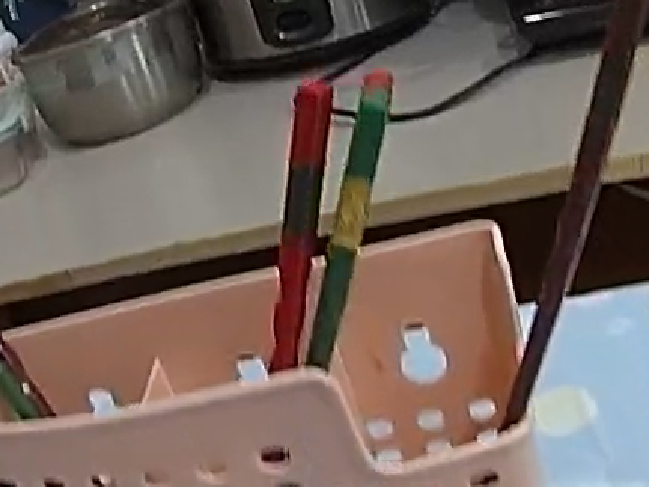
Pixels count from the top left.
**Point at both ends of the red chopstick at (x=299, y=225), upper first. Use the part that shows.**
(x=315, y=79) and (x=283, y=372)

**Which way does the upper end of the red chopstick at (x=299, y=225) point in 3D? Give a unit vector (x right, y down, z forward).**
x=0.11, y=-0.85, z=-0.52

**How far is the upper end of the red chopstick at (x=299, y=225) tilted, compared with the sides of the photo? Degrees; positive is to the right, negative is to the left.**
6

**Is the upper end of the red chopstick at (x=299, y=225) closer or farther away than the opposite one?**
Closer

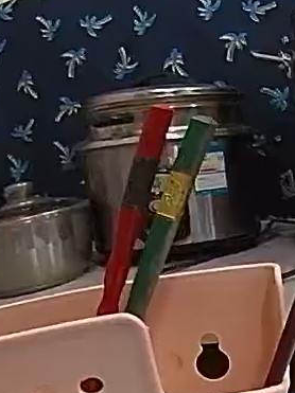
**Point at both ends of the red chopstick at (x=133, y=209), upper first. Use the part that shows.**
(x=163, y=104) and (x=106, y=316)

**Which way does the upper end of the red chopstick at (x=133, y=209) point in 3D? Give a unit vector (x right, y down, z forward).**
x=0.23, y=-0.96, z=-0.19

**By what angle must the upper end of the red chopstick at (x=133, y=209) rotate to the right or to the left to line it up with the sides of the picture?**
Turn it left by 15°

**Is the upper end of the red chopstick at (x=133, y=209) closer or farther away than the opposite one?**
Closer

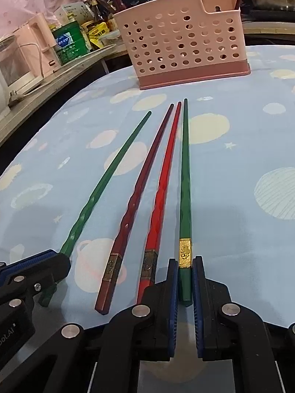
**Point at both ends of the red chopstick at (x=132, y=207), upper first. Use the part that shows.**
(x=172, y=103) and (x=100, y=314)

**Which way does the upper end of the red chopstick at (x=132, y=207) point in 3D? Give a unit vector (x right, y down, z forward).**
x=0.24, y=-0.76, z=0.61

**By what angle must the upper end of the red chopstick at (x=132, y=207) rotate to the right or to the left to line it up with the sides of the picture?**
Turn it left by 19°

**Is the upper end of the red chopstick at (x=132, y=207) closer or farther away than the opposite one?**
Farther away

